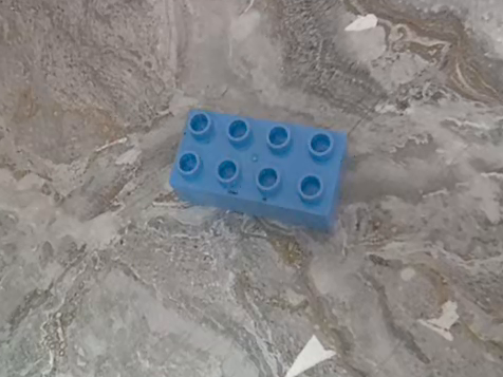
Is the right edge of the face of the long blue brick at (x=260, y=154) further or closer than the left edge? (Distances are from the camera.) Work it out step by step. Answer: Normal (right, down, forward): (-0.18, -0.34, -0.92)
Result: Closer.
